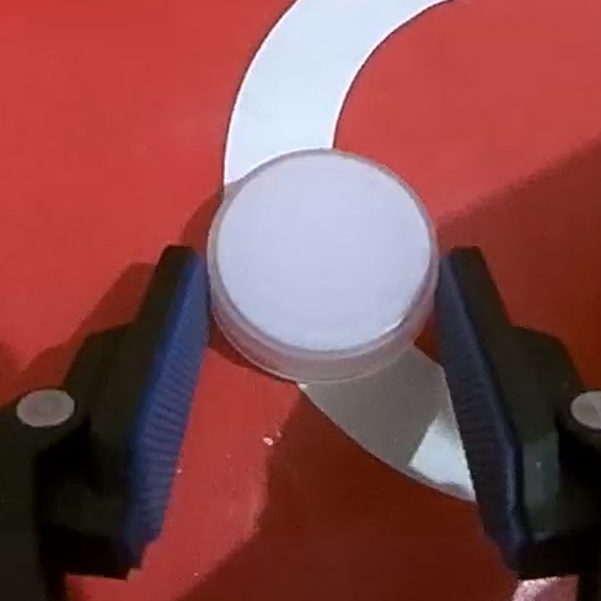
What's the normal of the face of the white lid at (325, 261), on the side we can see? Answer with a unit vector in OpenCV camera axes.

[0.05, -0.31, -0.95]

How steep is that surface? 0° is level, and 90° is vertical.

3°

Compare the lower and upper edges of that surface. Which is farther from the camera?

upper

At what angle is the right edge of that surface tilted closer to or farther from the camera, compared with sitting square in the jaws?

3° farther

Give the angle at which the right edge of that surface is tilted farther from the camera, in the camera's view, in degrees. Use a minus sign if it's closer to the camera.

5

